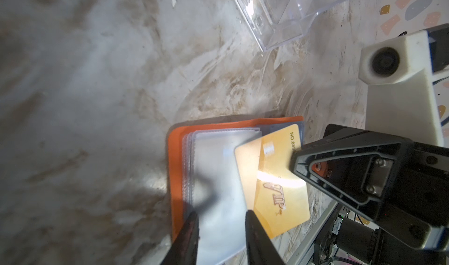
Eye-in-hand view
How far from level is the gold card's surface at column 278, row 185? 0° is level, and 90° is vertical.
25°.
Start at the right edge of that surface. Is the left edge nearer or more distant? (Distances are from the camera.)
Nearer.
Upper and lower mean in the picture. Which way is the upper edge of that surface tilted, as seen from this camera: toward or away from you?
Toward.
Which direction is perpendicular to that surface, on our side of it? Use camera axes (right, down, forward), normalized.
[0.28, 0.16, -0.95]
